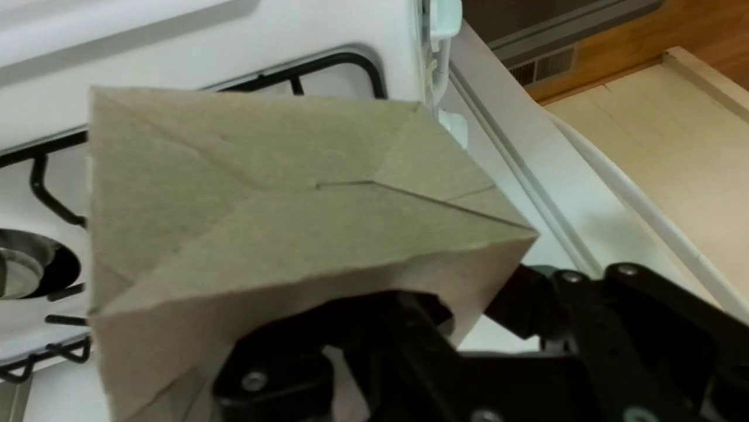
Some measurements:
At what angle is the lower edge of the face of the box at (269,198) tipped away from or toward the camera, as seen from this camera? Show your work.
Normal (right, down, forward): [0.21, -0.74, -0.64]
Result: 49° toward the camera
